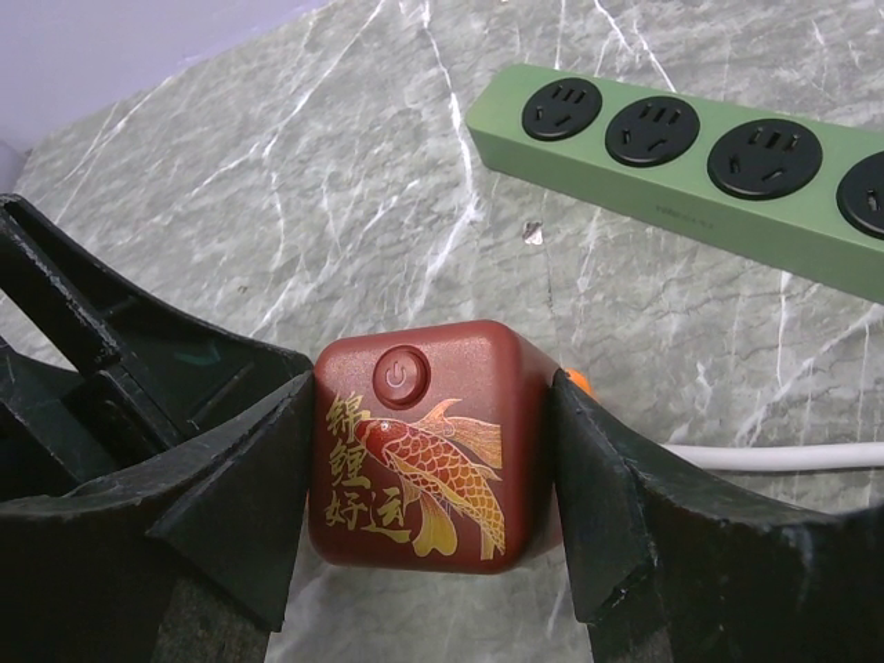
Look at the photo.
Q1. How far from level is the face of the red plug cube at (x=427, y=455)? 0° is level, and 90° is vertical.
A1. 15°

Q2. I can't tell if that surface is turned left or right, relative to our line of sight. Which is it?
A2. left

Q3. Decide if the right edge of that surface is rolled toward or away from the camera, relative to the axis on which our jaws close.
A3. toward

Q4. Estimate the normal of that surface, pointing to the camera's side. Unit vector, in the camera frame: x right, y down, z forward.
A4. [-0.35, -0.23, -0.91]

